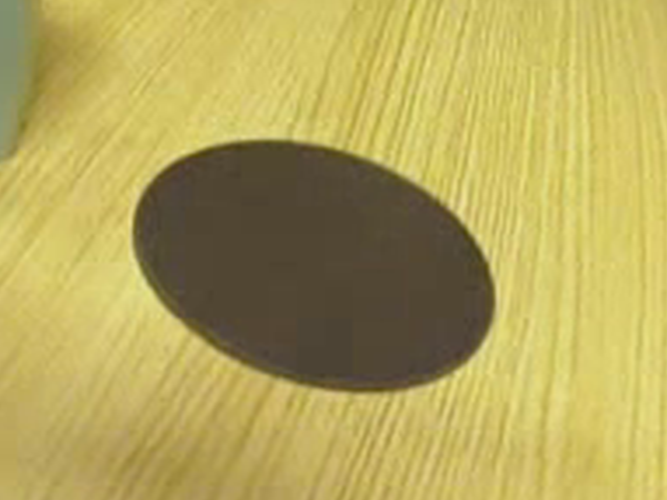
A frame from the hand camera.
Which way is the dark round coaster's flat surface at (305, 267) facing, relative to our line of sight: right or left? right
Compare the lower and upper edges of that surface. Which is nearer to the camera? lower
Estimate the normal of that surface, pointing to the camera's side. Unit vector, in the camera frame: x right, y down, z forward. [0.27, -0.71, -0.65]
